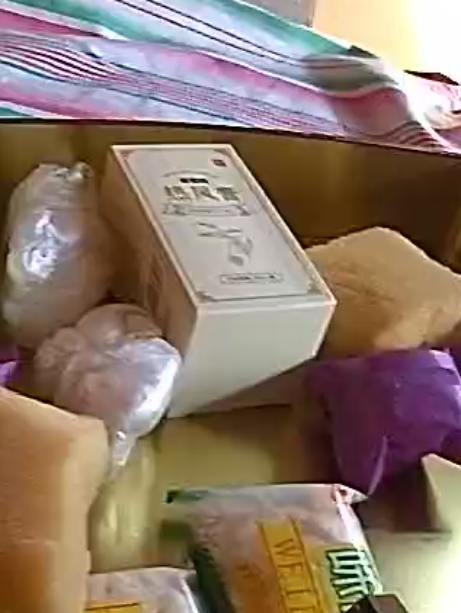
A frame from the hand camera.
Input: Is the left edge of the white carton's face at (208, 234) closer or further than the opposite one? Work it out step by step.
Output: Normal (right, down, forward): [0.24, -0.74, -0.62]
Result: Closer
